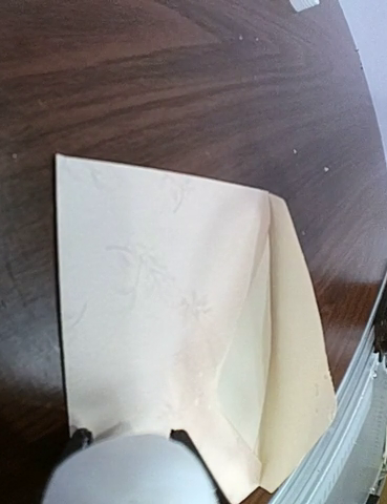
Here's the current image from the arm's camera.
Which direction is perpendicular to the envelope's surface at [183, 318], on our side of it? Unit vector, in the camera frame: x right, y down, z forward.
(0.76, -0.04, -0.65)
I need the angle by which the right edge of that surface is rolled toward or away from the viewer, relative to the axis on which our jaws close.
39° away from the viewer
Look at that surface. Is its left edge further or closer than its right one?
Closer
